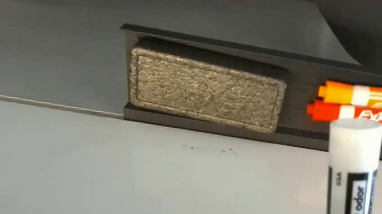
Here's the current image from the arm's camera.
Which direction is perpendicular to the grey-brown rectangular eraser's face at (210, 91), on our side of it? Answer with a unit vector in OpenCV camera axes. (-0.19, 0.41, -0.89)
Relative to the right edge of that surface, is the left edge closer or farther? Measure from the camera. Farther.
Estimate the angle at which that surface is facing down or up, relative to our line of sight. 22° down.
